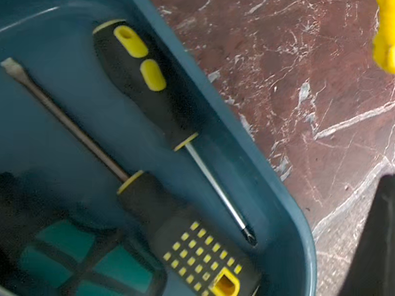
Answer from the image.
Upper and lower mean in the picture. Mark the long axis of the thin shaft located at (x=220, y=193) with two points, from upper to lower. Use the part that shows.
(x=186, y=143) and (x=255, y=244)
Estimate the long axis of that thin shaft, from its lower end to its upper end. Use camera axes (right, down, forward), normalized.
[-0.58, -0.81, 0.02]
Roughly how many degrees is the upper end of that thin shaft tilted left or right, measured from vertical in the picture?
Left by 34 deg.
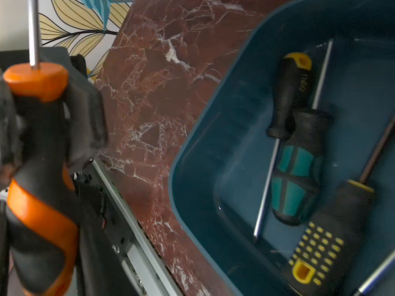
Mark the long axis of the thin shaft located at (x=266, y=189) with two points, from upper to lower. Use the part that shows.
(x=278, y=138) and (x=254, y=242)
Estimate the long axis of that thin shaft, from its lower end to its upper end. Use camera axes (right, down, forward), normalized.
[0.29, -0.96, 0.06]
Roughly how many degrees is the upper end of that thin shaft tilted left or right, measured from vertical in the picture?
Right by 13 deg.
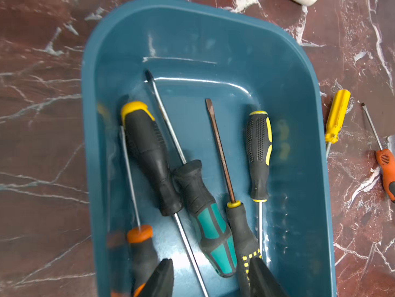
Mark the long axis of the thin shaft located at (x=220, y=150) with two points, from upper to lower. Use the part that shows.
(x=207, y=98) and (x=233, y=202)
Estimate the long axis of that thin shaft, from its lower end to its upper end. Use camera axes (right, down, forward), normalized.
[-0.25, -0.96, 0.11]
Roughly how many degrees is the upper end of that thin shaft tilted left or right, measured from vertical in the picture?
Left by 14 deg.
